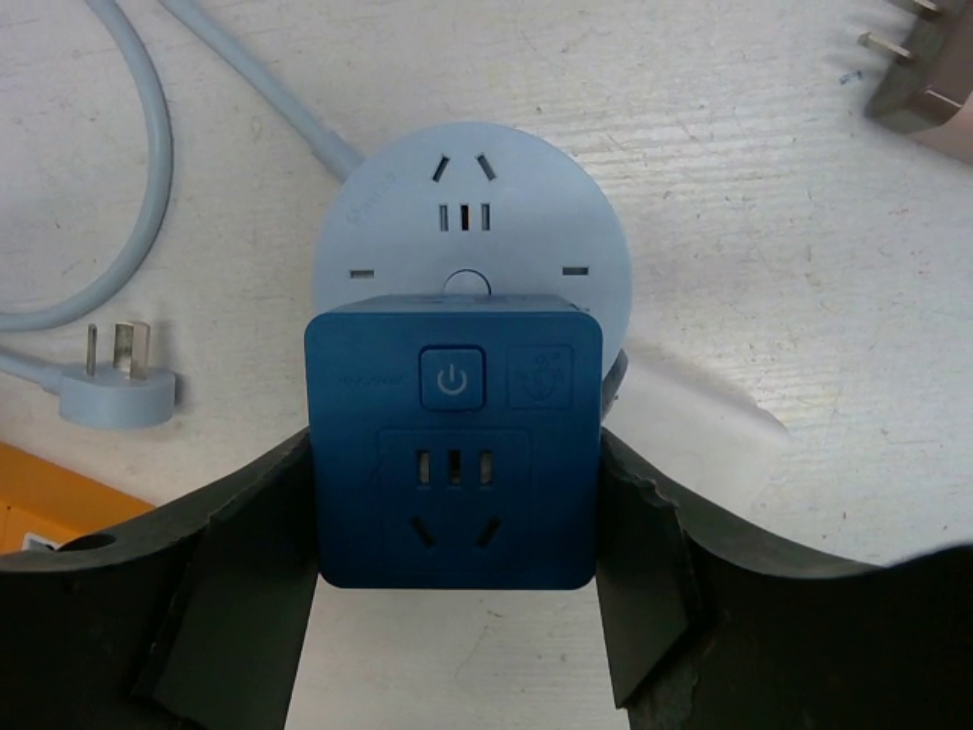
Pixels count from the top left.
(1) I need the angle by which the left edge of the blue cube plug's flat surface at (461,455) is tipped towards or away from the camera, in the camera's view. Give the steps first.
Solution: Normal (right, down, forward): (-0.04, 0.13, -0.99)
Result: 5° away
